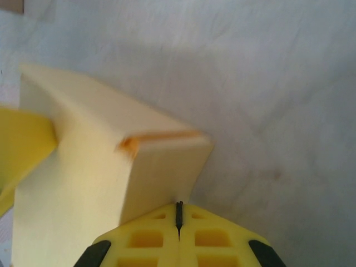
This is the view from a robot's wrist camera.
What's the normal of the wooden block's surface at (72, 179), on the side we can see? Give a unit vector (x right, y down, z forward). [-0.62, 0.09, -0.78]
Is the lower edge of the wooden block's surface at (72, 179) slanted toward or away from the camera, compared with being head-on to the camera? Away.
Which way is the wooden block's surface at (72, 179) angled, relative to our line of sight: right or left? Left.
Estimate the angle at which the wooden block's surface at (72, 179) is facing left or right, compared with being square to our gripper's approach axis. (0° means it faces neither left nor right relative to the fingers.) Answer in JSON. {"direction": "left", "degrees": 40}
